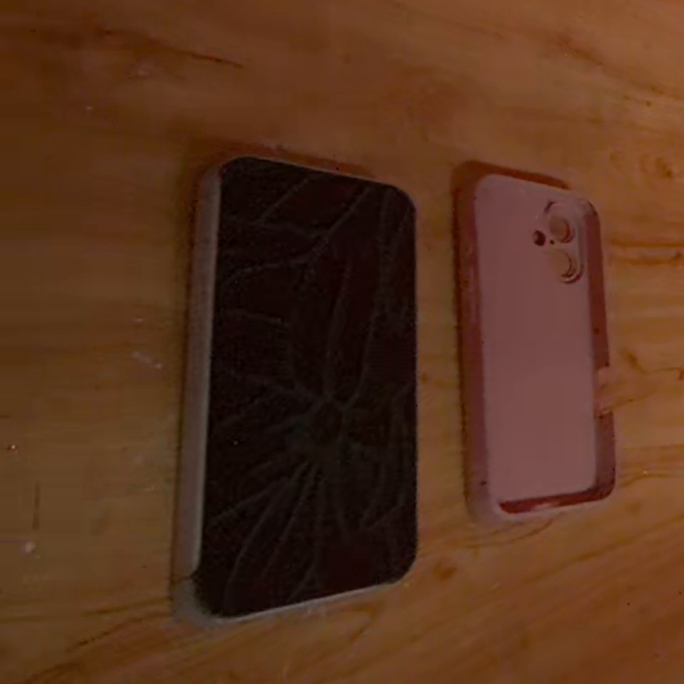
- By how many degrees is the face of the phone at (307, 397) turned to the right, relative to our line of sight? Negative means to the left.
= 42
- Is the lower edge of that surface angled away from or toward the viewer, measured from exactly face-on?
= toward
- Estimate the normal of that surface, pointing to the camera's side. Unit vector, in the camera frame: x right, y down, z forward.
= (0.66, -0.22, -0.72)
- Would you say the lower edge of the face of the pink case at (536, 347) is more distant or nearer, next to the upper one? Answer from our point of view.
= nearer
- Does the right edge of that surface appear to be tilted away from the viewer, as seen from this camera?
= yes
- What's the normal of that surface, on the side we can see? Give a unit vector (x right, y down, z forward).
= (0.67, -0.22, -0.71)
